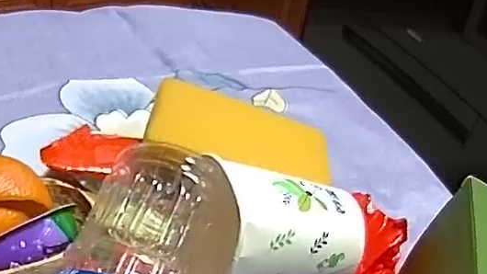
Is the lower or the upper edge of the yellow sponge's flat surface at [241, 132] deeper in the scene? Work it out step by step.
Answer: Normal (right, down, forward): (0.35, -0.75, -0.56)
Result: Upper.
